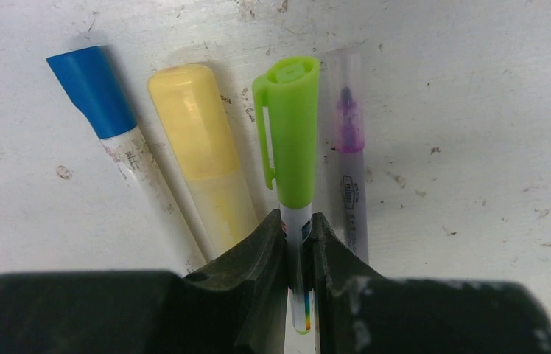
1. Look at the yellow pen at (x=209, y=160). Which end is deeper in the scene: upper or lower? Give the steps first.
Ends: upper (x=176, y=66); lower (x=240, y=247)
Axis, lower to upper (right, down, forward): x=-0.18, y=-0.81, z=-0.56
Result: Lower.
